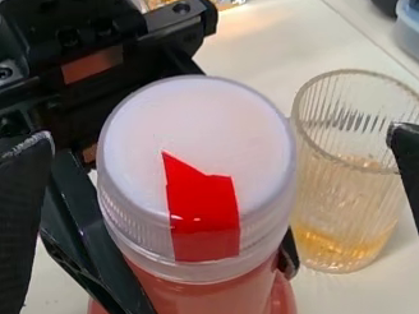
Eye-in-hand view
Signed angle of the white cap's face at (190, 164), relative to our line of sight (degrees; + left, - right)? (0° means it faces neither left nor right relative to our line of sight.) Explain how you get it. Normal (right, down, forward): x=0.10, y=-0.61, z=-0.79
Result: -5
